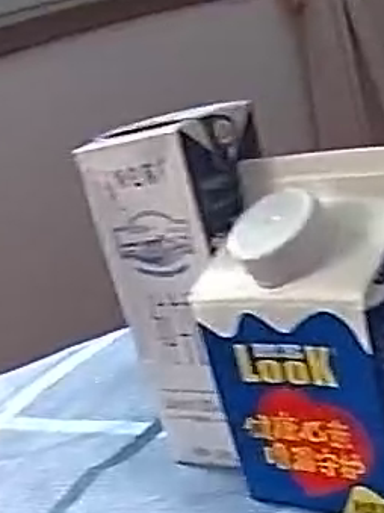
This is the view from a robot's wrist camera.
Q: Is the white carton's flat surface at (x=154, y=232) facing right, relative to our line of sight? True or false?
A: false
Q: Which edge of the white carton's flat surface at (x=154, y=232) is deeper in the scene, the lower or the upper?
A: lower
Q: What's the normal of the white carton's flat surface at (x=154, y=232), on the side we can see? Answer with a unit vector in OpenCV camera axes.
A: x=-0.65, y=0.36, z=-0.66
